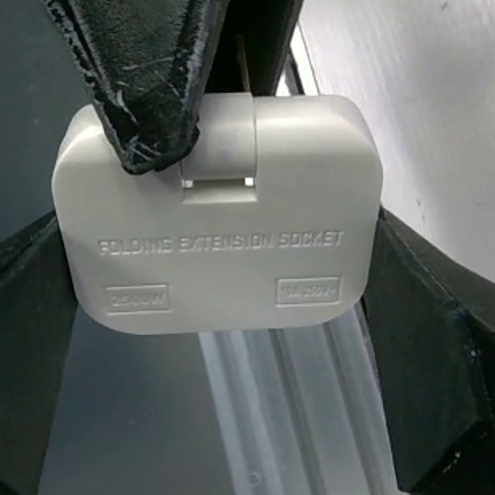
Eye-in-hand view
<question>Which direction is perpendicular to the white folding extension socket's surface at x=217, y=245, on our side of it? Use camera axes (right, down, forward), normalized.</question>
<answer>x=0.01, y=0.66, z=-0.75</answer>
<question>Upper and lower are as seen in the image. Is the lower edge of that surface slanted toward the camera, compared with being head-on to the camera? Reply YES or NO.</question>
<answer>NO</answer>
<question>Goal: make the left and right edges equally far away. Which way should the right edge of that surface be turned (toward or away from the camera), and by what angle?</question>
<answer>turn it away from the camera by 2°</answer>
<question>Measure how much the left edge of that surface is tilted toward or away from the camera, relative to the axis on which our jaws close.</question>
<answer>toward by 1°</answer>
